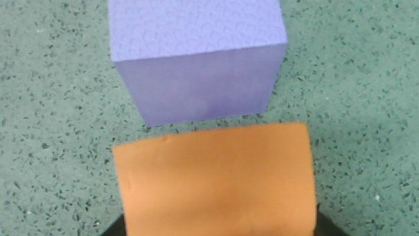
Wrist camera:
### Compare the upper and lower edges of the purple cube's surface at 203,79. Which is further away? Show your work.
Normal (right, down, forward): x=0.11, y=0.91, z=-0.40
Result: The lower edge.

